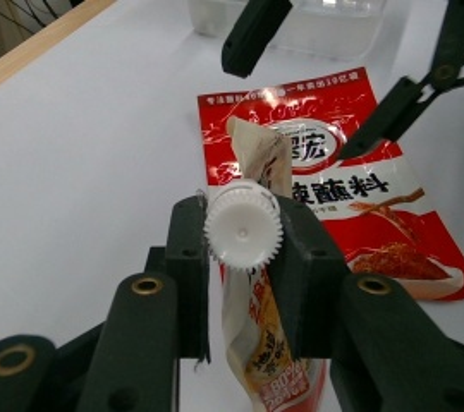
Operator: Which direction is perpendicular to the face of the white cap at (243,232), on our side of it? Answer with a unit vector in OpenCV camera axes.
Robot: [0.07, 0.13, -0.99]
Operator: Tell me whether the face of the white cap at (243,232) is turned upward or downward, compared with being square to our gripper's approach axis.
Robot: Up.
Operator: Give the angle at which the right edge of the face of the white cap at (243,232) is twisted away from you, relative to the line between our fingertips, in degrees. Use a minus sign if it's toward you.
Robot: -1
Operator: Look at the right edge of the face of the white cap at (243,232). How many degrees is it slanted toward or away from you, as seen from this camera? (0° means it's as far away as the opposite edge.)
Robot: Away by 5 degrees.
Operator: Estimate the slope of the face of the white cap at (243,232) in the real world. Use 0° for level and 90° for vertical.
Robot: 46 degrees.
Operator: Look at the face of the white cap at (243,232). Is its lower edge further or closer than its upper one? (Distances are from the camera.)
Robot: Further.
